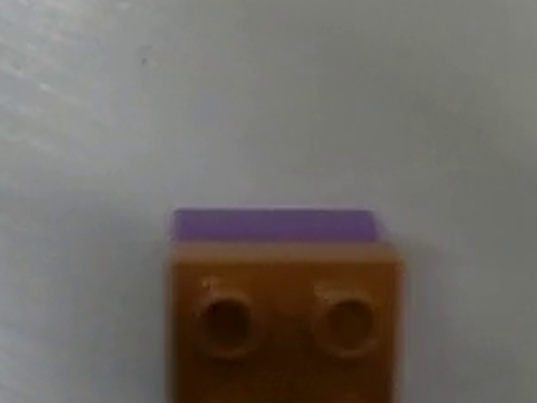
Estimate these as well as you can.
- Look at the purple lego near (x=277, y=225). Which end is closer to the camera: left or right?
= left
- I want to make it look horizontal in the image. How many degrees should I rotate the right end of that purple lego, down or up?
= 0 degrees
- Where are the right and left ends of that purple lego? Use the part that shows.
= (x=381, y=225) and (x=173, y=225)
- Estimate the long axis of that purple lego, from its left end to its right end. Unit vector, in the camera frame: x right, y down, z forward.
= [0.98, 0.00, 0.18]
